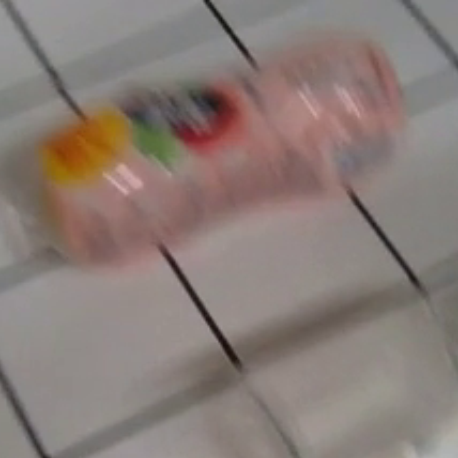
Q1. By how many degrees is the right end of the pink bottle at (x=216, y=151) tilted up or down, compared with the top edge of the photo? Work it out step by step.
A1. Ends: right (x=399, y=86); left (x=42, y=214)
Result: 20 degrees up

